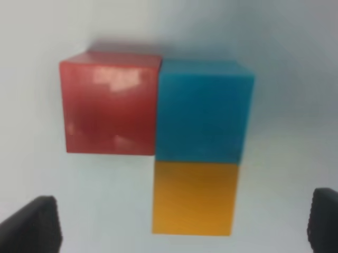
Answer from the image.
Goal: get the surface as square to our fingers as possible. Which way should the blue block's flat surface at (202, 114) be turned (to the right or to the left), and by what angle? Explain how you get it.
Normal (right, down, forward): x=-0.01, y=0.34, z=-0.94
Fingers: x=-0.03, y=-0.38, z=0.92
Result: turn it 2 deg to the right
